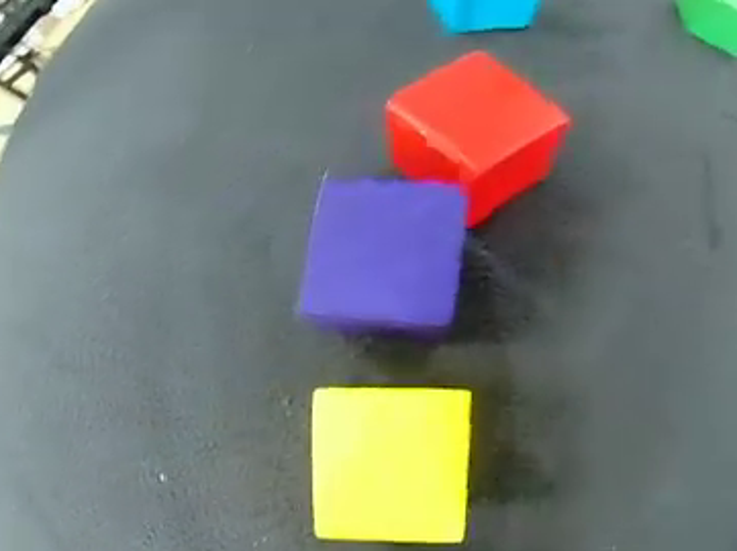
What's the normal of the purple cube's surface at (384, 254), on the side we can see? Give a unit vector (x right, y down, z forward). x=-0.14, y=-0.26, z=-0.95
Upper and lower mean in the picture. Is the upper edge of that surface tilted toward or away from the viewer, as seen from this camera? Away
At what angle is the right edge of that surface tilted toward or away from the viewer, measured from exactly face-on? Toward by 6°
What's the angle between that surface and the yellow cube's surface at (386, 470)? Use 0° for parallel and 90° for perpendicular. 1°
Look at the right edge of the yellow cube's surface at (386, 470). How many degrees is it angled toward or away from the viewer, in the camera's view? Toward by 6°
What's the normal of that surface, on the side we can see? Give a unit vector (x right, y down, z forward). x=-0.15, y=-0.27, z=-0.95
